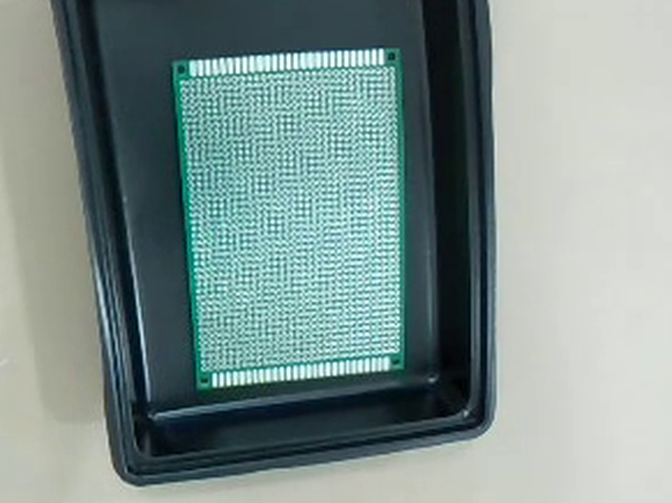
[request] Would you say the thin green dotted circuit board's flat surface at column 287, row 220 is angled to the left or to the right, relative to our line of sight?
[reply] right
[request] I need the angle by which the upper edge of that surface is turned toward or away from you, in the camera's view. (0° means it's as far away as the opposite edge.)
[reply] 12 degrees toward
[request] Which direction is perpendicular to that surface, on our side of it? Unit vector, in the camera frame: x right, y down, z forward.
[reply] (0.23, 0.25, -0.94)
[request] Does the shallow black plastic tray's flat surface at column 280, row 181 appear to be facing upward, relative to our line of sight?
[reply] nope
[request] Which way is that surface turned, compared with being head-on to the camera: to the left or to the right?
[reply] right
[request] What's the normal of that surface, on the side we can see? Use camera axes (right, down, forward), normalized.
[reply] (0.24, 0.25, -0.94)
